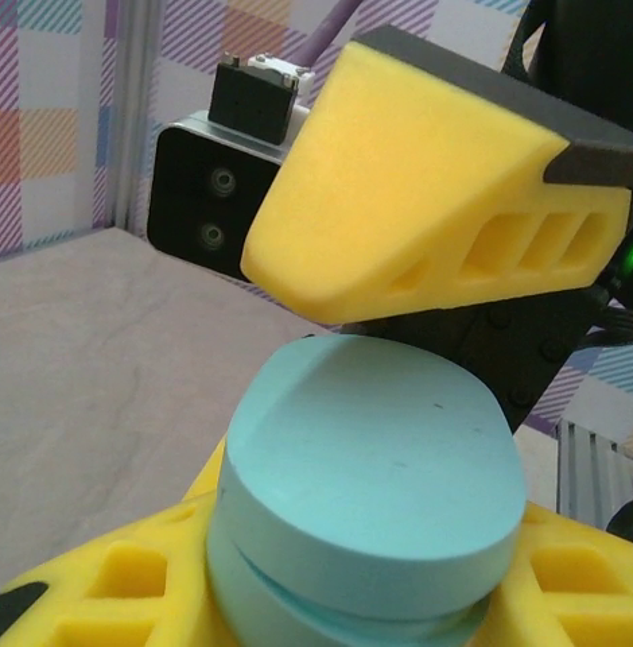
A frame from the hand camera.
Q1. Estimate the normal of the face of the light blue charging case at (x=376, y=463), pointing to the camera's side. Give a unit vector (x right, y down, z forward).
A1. (0.14, -0.90, -0.40)

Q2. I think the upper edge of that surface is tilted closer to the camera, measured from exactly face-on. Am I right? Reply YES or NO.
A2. NO

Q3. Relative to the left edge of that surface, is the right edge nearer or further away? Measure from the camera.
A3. further away

